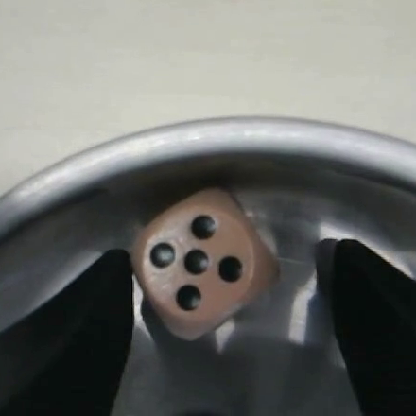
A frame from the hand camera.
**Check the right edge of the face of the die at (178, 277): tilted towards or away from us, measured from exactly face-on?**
Towards

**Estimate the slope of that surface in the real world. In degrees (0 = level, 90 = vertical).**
1°

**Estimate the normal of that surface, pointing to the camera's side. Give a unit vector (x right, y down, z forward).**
x=-0.10, y=-0.04, z=-0.99

